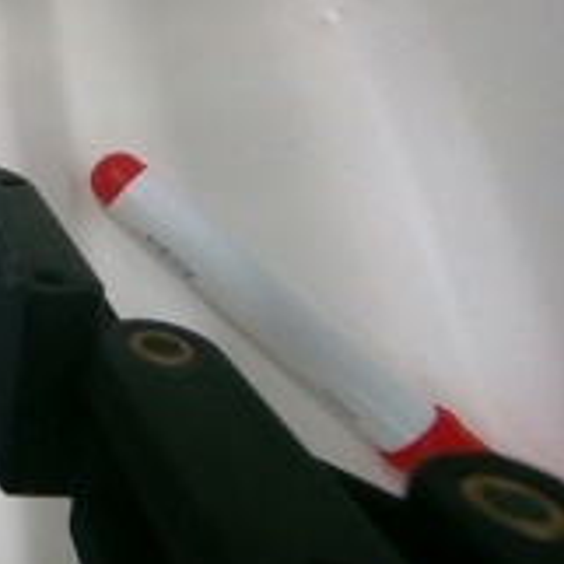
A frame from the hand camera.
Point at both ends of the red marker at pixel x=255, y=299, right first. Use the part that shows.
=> x=458, y=471 and x=97, y=164
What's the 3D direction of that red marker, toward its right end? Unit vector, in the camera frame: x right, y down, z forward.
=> [0.71, 0.67, 0.20]
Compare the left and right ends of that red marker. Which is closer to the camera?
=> left
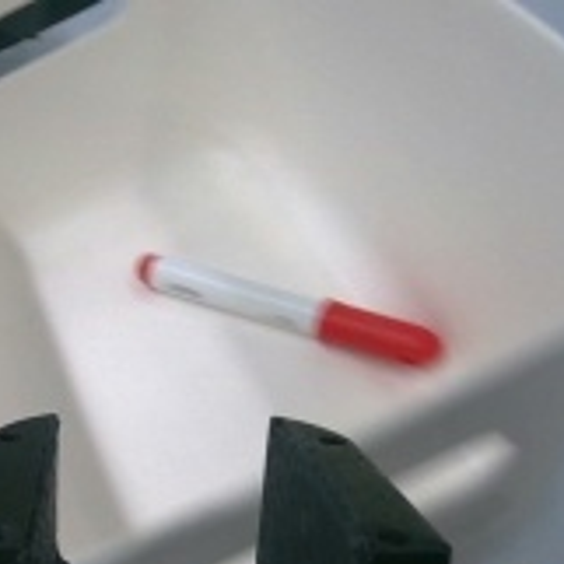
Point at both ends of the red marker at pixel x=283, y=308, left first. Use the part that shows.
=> x=137, y=268 and x=440, y=352
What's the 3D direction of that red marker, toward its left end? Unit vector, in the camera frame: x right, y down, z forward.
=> [-0.91, -0.26, 0.32]
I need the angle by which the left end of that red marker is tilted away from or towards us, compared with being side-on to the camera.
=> 19 degrees away
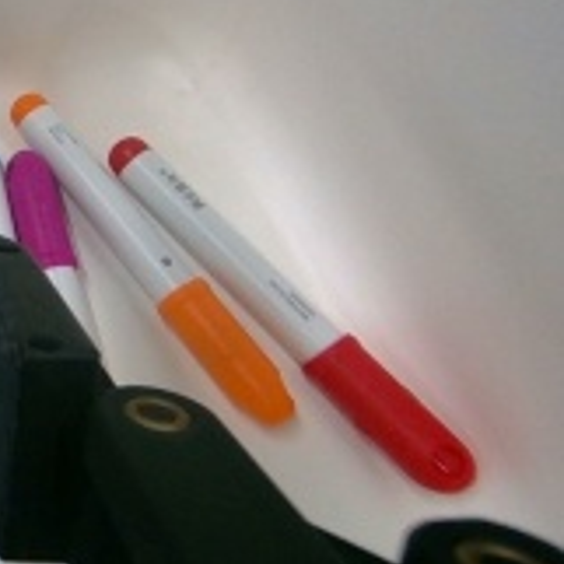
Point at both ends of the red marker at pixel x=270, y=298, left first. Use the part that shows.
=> x=116, y=145 and x=464, y=489
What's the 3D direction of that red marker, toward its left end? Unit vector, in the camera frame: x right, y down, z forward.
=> [-0.66, -0.75, 0.05]
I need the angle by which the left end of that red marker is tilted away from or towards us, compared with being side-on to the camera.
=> 3 degrees away
